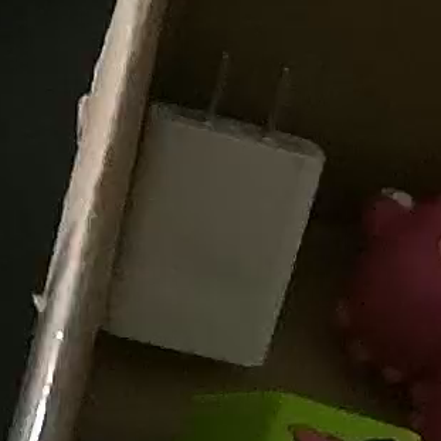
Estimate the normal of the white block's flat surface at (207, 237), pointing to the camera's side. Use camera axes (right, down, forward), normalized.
x=0.13, y=0.18, z=-0.97
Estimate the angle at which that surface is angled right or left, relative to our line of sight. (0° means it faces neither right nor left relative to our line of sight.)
7 degrees right
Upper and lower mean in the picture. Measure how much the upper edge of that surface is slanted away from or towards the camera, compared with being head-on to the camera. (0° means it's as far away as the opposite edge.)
12 degrees towards the camera
